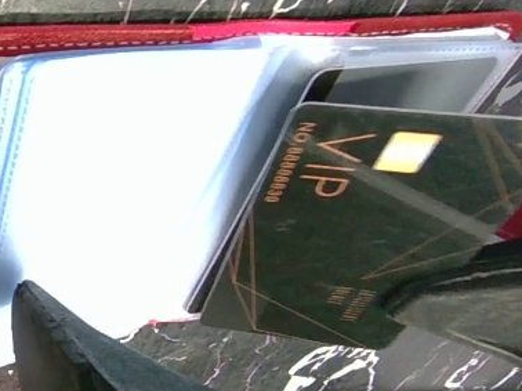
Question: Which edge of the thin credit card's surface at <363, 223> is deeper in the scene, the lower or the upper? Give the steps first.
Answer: Normal (right, down, forward): x=0.12, y=0.63, z=-0.77
Result: lower

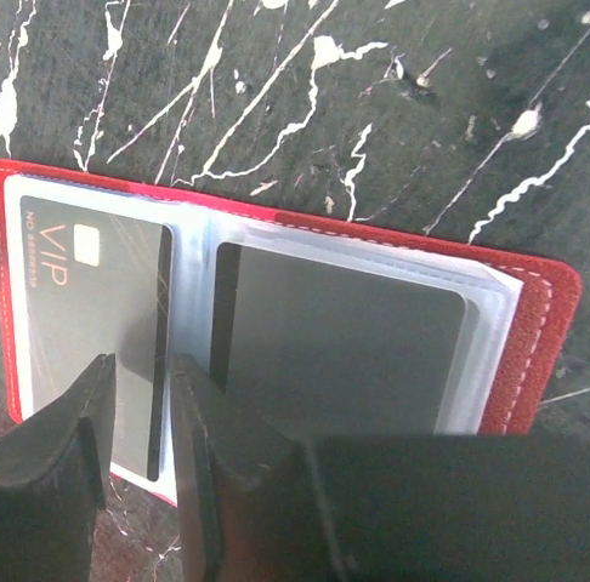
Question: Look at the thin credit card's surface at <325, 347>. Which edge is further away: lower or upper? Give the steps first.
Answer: Normal (right, down, forward): x=-0.36, y=0.28, z=-0.89
Result: lower

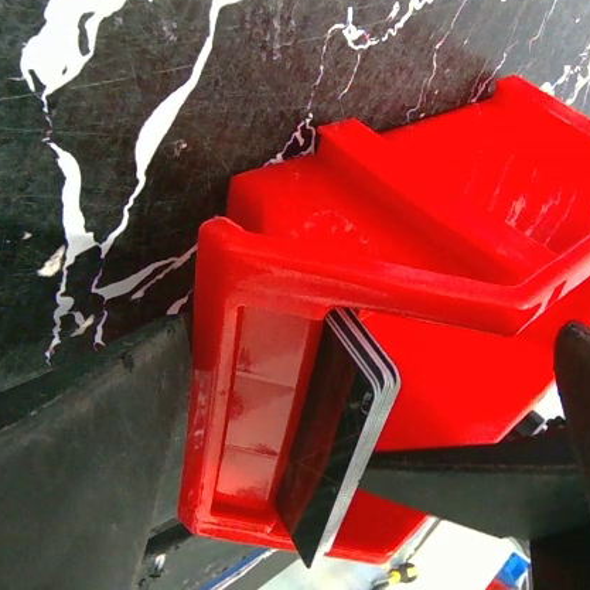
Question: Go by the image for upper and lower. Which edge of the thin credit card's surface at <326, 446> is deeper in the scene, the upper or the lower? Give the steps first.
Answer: Normal (right, down, forward): x=-0.77, y=0.28, z=-0.57
Result: lower

